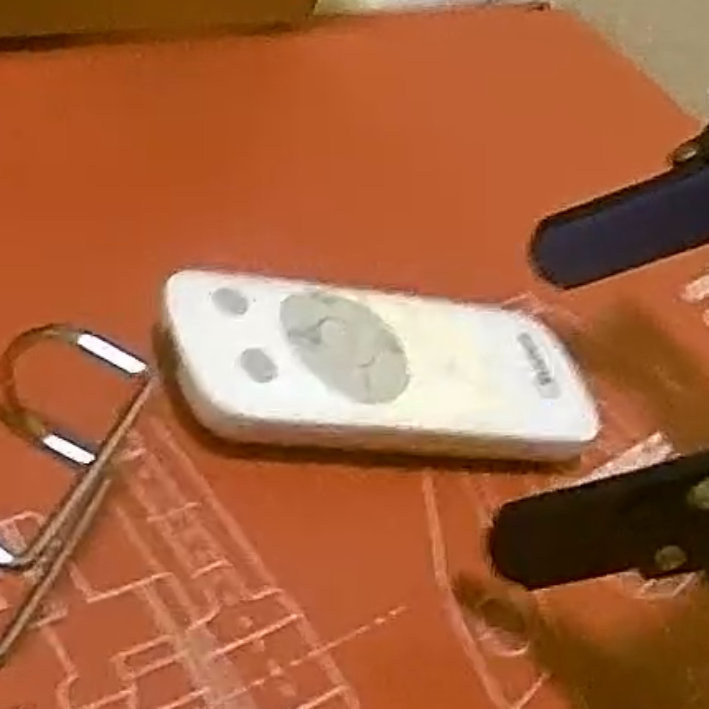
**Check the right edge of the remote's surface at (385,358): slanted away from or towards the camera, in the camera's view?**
away from the camera

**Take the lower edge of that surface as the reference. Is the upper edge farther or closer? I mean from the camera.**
farther

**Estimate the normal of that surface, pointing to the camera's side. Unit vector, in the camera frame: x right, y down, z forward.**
(0.47, -0.66, -0.59)

